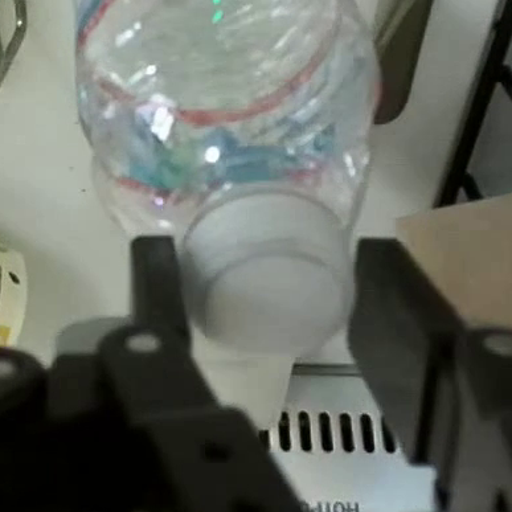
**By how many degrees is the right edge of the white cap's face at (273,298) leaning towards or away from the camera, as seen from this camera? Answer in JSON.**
{"direction": "away", "degrees": 7}

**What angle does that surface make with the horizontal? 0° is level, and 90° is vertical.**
13 deg

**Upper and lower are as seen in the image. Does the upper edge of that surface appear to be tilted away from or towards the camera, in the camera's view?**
towards

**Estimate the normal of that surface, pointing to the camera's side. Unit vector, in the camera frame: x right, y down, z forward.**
(0.09, 0.50, -0.86)

